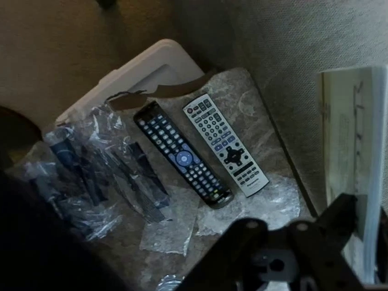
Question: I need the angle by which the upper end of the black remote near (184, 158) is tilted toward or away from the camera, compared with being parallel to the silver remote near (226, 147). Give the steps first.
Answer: Ends: upper (142, 107); lower (223, 205)
Axis, lower to upper (right, down, forward): [-0.61, -0.79, -0.09]
Other ends: upper (193, 100); lower (257, 191)
Other axis, lower to upper: [-0.57, -0.82, 0.01]
Result: 6 deg toward the camera.

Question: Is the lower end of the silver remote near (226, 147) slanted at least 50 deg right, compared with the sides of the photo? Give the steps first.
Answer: Ends: lower (257, 191); upper (193, 100)
Result: No.

